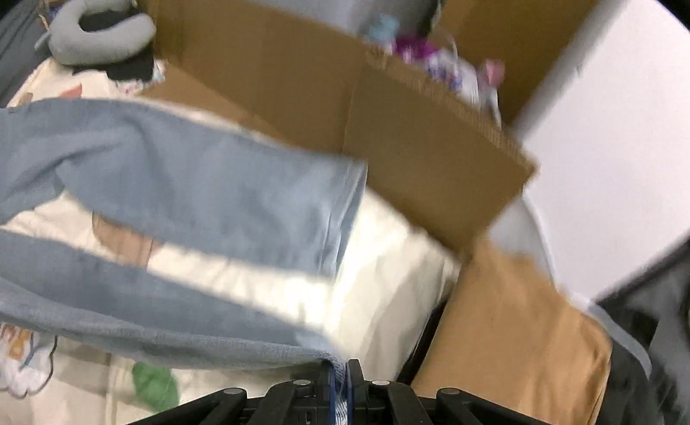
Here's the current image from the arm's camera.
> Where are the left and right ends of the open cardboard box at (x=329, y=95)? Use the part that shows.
(x=132, y=29) and (x=507, y=210)
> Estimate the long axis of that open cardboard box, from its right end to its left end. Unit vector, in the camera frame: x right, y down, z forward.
[-0.74, -0.57, 0.36]
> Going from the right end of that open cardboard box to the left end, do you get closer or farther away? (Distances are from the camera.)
Farther away
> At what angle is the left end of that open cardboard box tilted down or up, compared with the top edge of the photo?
Up by 26°
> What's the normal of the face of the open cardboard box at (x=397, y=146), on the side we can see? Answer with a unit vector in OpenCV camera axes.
[-0.67, 0.50, -0.55]
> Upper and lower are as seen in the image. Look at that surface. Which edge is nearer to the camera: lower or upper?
Upper
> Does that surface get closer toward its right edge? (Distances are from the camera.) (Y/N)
Y
